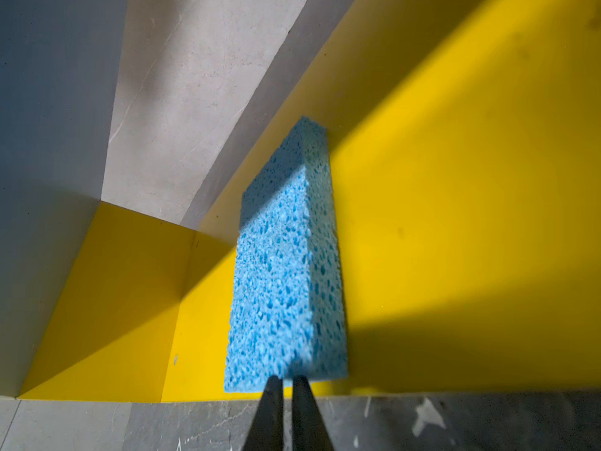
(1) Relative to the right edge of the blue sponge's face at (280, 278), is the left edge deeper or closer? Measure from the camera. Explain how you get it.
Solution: Normal (right, down, forward): [-0.80, -0.29, -0.53]
Result: Deeper.
